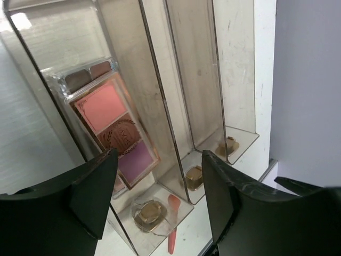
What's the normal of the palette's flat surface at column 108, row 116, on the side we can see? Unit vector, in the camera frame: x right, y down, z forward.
x=0.70, y=0.21, z=-0.68
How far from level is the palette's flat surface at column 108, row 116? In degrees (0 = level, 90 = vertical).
2 degrees
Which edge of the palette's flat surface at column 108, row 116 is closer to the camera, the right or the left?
left
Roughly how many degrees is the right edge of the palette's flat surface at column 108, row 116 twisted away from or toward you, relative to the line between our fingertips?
away by 44 degrees
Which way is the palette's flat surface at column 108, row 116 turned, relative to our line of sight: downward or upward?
down
